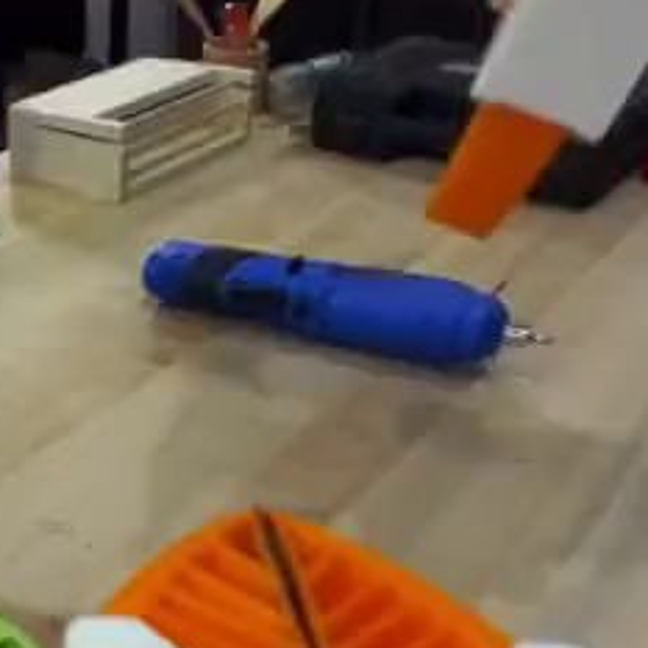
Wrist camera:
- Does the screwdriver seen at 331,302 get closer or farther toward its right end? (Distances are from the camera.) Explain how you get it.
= Ends: right 537,343; left 144,266
Axis, left to right (right, down, forward): x=0.95, y=0.22, z=-0.20
Result: closer
